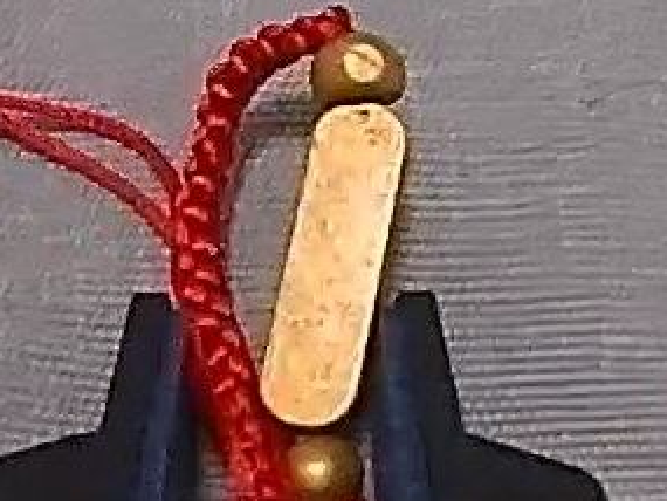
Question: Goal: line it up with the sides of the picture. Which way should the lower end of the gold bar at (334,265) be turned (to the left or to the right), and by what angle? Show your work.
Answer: Ends: lower (300,430); upper (367,101)
Result: turn it 12° to the right

